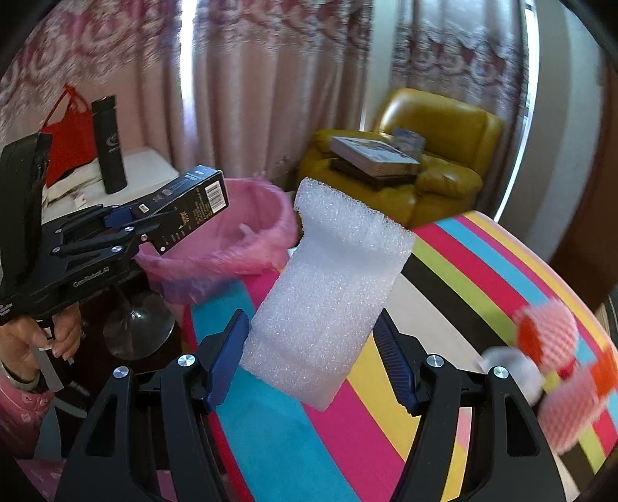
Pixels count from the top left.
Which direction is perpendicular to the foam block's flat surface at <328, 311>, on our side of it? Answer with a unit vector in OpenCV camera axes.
[-0.13, -0.21, -0.97]
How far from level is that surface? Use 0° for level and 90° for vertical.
40°
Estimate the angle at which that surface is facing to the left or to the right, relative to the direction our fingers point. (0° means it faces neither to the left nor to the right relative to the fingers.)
8° left
